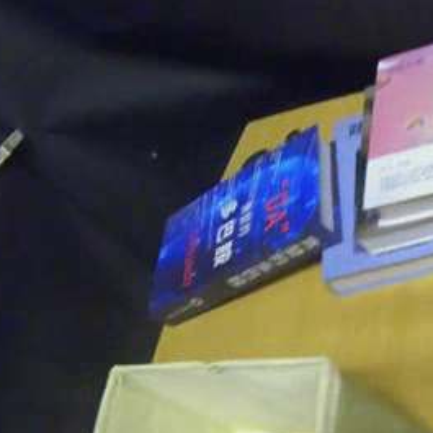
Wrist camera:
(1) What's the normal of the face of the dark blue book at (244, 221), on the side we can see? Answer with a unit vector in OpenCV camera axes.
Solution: [-0.72, -0.52, -0.47]
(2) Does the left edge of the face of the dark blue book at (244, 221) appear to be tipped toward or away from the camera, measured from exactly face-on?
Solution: away from the camera
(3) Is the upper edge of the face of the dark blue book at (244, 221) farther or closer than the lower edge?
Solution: farther
